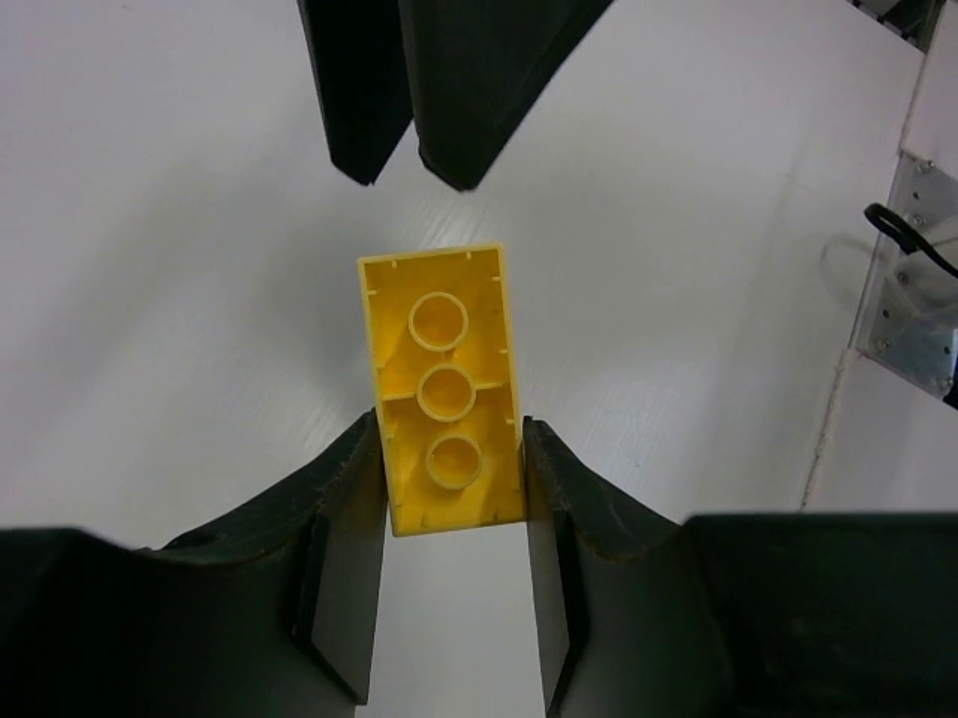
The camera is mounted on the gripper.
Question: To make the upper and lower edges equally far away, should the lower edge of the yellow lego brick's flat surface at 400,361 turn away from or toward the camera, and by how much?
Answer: Turn it 3 degrees toward the camera

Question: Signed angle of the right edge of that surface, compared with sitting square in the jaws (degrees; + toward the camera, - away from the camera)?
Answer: -5

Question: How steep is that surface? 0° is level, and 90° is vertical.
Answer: 18 degrees

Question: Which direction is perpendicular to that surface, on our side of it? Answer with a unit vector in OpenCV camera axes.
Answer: (0.08, 0.05, -1.00)

